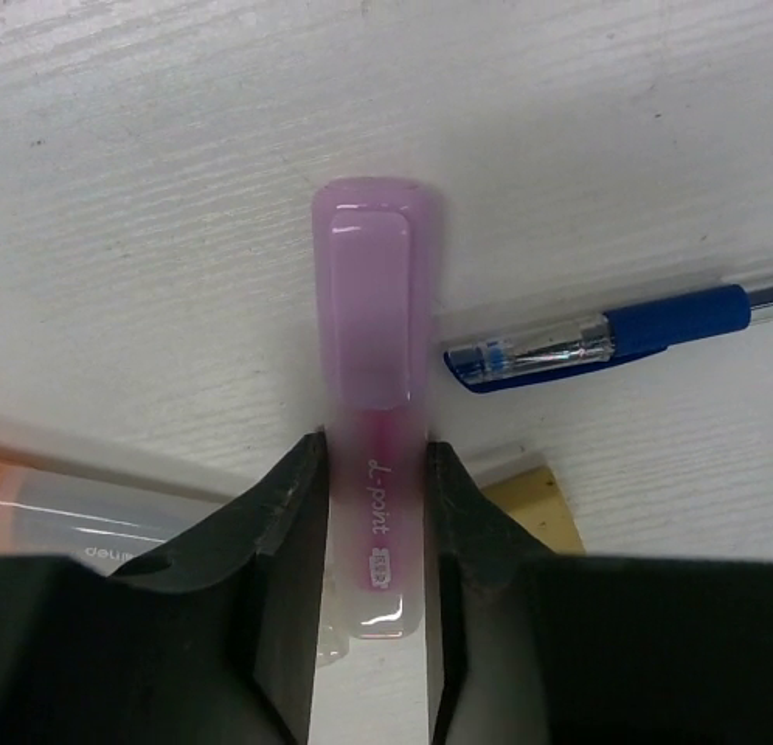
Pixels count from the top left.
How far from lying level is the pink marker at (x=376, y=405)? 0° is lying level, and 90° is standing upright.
1 deg
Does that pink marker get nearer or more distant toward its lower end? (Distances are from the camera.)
more distant
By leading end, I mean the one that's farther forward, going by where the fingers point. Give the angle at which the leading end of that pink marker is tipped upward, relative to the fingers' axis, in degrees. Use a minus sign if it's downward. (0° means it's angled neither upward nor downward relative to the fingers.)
64
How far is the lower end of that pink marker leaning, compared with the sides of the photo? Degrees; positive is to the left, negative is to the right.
-1
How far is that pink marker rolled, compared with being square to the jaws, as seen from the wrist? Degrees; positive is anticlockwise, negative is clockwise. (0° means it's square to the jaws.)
0
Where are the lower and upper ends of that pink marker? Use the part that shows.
(x=379, y=637) and (x=372, y=178)
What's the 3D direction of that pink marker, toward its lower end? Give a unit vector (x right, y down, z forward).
[0.01, 0.92, 0.40]
